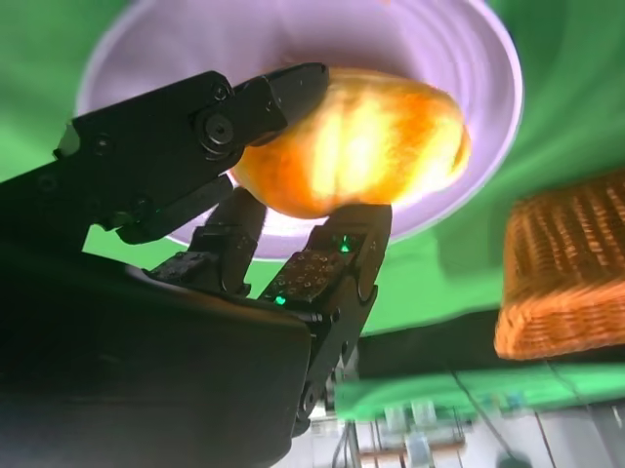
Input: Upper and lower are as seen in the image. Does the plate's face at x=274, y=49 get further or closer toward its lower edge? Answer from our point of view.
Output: further
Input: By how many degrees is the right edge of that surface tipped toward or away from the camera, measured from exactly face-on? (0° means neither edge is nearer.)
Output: 3 degrees away from the camera
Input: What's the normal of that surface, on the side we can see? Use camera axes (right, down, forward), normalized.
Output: (0.11, 0.85, -0.52)
